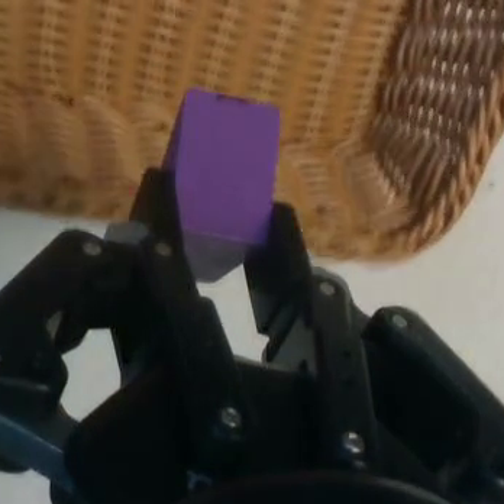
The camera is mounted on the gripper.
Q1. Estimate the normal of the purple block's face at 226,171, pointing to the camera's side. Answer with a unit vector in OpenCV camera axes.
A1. (0.27, -0.42, -0.87)

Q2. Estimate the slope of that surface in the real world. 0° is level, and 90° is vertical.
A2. 49 degrees

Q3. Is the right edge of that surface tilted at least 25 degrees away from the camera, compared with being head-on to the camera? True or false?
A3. false

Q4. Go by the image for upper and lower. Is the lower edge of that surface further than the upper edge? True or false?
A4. false

